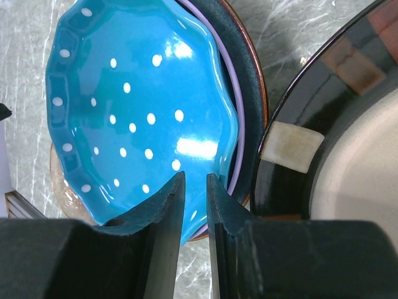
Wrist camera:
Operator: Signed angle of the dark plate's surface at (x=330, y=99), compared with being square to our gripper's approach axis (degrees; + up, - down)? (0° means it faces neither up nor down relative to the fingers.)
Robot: 23
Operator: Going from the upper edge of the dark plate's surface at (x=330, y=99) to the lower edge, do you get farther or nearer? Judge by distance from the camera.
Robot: farther
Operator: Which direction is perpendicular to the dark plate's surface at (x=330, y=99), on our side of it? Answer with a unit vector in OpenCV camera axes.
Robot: x=-0.29, y=0.45, z=-0.85
